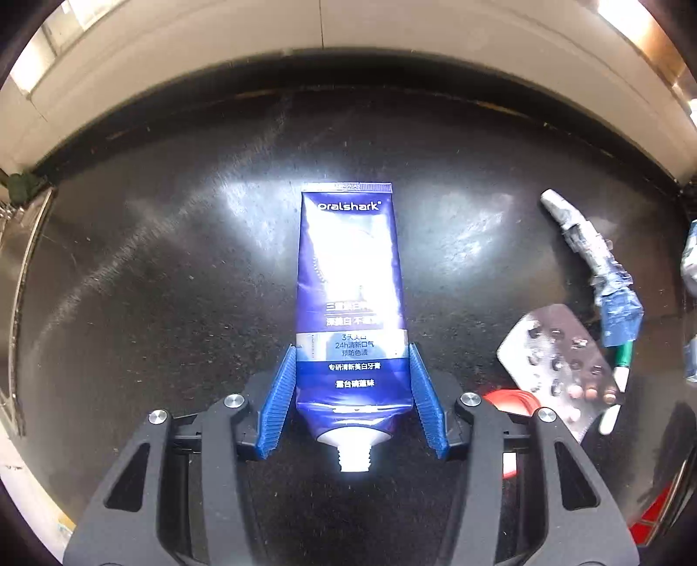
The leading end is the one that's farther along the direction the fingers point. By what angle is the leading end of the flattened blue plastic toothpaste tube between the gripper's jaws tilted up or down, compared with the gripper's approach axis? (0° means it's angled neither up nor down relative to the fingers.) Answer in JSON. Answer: {"direction": "up", "degrees": 52}
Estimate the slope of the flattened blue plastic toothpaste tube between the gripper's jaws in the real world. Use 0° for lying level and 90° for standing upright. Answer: 6°.
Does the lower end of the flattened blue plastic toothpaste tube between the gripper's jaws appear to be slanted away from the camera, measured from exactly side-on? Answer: No.
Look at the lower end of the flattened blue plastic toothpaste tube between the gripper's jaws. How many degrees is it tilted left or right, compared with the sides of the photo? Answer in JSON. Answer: {"direction": "right", "degrees": 1}
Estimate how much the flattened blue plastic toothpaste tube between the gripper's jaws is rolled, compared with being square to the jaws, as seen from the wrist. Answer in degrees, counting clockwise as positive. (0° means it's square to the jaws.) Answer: -1
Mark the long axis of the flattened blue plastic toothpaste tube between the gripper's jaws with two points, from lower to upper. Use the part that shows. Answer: [352, 472] and [349, 181]
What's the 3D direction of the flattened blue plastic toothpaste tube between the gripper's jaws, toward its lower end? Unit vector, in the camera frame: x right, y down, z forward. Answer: x=0.01, y=0.92, z=-0.39
